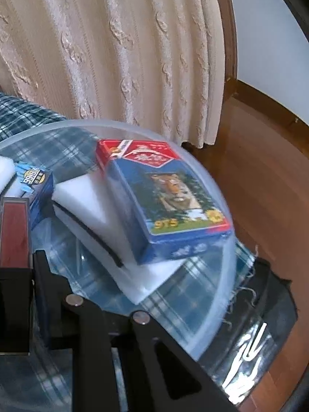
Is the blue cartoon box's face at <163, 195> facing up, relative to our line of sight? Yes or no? yes
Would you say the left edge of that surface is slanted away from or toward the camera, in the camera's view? toward the camera
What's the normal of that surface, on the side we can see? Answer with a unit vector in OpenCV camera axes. (0.29, -0.70, -0.65)
